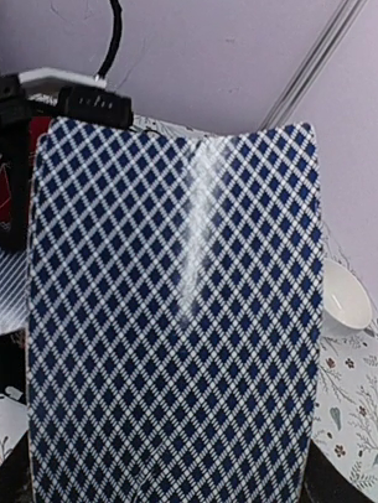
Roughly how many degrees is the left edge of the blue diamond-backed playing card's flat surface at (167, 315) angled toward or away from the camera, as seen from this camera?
toward by 2°
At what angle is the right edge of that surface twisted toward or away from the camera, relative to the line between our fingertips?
away by 2°
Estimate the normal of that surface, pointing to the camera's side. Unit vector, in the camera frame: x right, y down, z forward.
[0.08, -0.26, -0.96]
